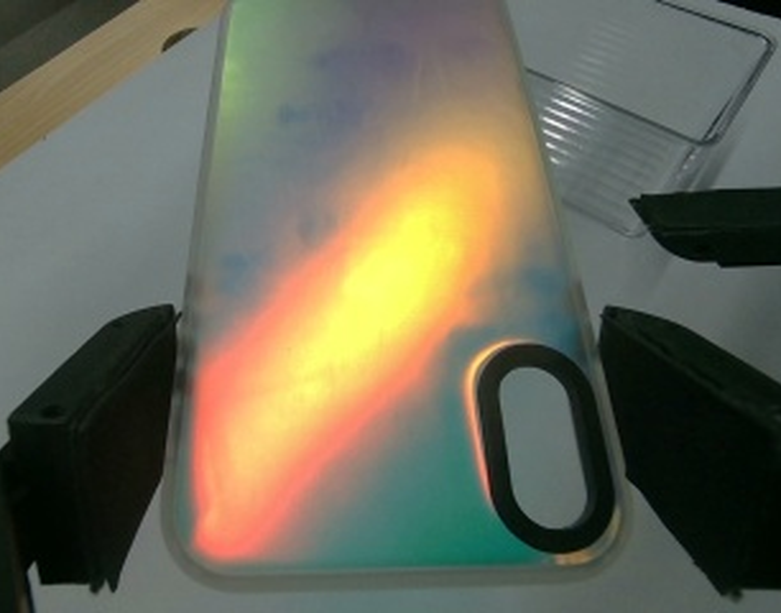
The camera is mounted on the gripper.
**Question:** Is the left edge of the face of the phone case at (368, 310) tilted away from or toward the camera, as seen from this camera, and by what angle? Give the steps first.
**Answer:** Normal (right, down, forward): [0.07, -0.45, -0.89]
Result: toward the camera by 2 deg

